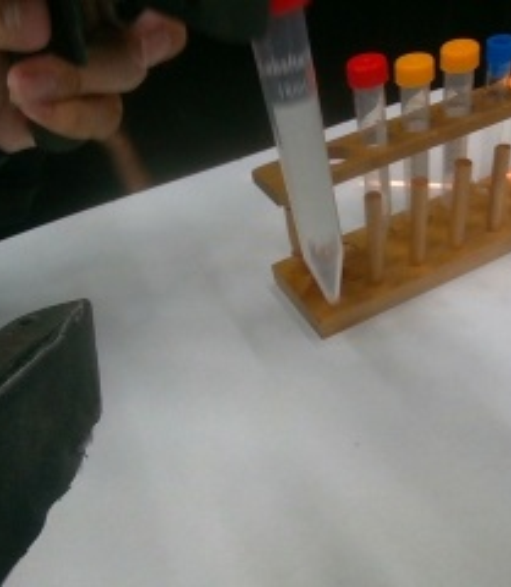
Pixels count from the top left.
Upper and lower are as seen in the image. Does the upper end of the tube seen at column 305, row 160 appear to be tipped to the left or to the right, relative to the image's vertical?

Left

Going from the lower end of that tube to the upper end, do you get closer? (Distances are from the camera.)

Yes

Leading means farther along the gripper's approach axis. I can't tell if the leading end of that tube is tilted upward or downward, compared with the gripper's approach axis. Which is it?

Down

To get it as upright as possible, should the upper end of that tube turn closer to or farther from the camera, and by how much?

Turn it 5 deg closer to the camera

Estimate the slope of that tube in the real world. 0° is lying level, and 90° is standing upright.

84 deg

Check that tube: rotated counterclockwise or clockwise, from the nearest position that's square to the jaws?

CCW

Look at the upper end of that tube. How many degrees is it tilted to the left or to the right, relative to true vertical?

4 deg left

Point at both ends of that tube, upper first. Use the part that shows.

column 272, row 1 and column 335, row 302

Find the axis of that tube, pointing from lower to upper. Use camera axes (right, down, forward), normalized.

x=-0.25, y=-0.80, z=-0.54

